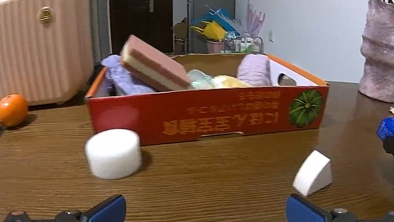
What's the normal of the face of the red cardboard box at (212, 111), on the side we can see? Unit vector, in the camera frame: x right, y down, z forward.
(0.19, 0.44, -0.88)
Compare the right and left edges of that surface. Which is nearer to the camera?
left
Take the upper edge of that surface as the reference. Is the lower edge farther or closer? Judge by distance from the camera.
farther
